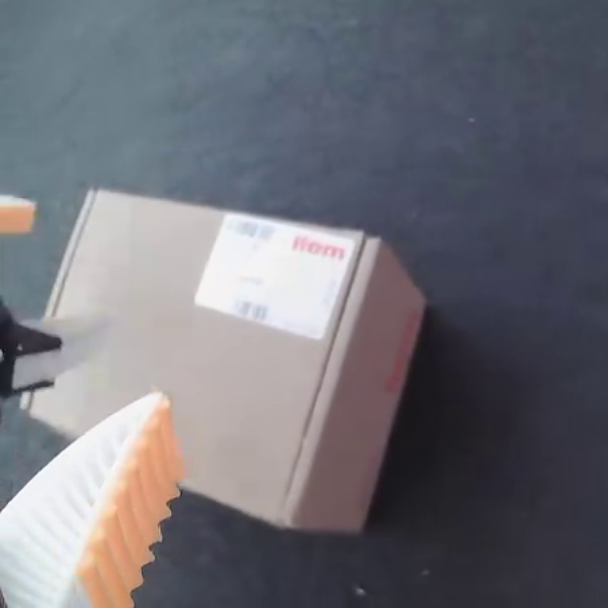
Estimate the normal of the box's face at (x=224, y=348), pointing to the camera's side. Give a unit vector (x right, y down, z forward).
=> x=-0.38, y=-0.31, z=-0.87
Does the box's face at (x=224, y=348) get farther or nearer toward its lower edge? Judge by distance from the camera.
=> Nearer.
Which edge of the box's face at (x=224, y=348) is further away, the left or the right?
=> The left edge.
